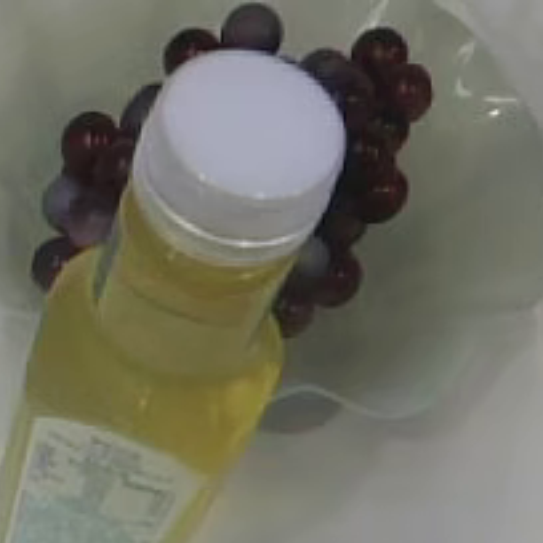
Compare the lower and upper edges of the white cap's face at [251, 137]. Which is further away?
Upper.
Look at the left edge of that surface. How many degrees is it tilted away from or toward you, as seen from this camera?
Toward by 18°.
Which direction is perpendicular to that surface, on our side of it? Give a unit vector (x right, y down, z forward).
(0.27, -0.49, -0.83)
